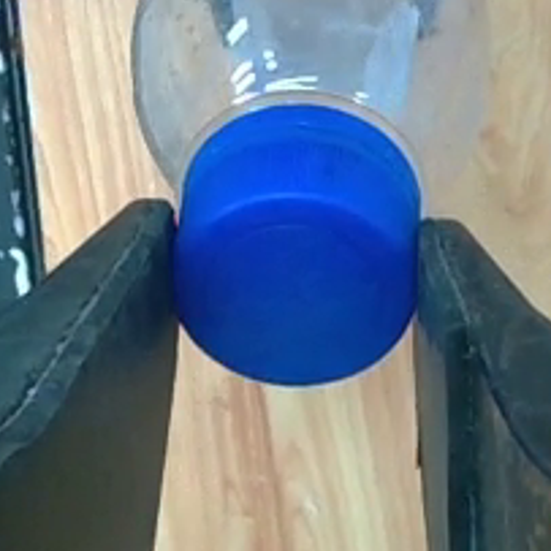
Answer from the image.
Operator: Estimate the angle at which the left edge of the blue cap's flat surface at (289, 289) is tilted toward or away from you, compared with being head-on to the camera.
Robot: 2° away
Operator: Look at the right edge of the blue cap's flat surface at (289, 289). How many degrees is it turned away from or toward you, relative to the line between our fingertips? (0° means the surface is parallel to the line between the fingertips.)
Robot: 1° away
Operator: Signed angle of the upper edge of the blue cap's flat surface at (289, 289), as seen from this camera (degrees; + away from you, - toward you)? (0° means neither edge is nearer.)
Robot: -33
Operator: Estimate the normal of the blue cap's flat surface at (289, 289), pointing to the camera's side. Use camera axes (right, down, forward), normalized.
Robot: [-0.04, 0.53, -0.85]
